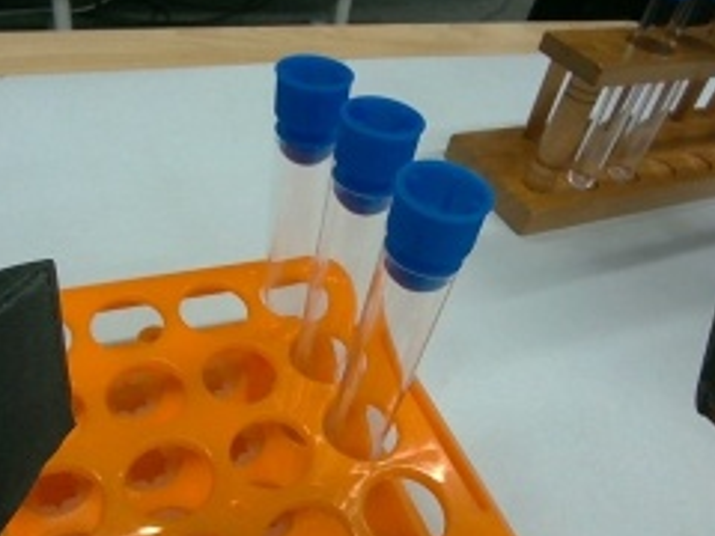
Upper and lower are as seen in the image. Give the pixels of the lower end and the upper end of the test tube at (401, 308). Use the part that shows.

(347, 453) and (454, 164)

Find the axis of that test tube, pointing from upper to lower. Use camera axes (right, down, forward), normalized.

x=-0.20, y=0.70, z=0.69

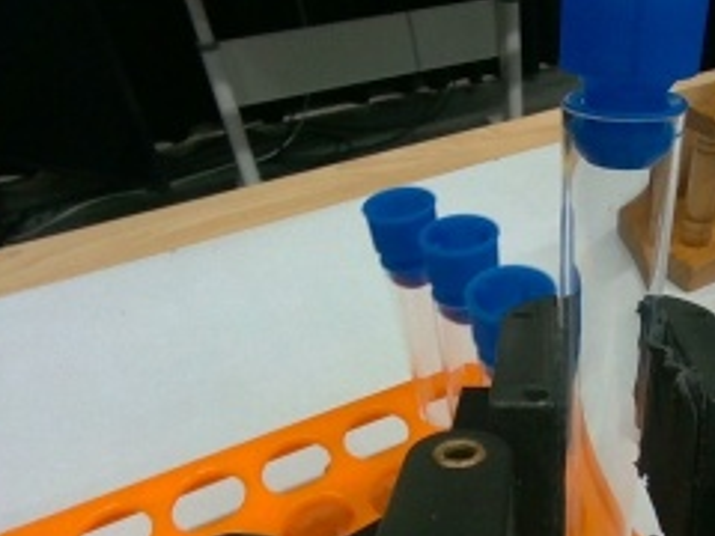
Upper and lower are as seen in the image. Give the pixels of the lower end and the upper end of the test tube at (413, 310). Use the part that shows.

(436, 428) and (390, 188)

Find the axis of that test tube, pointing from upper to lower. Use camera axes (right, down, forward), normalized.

x=0.19, y=0.78, z=0.60

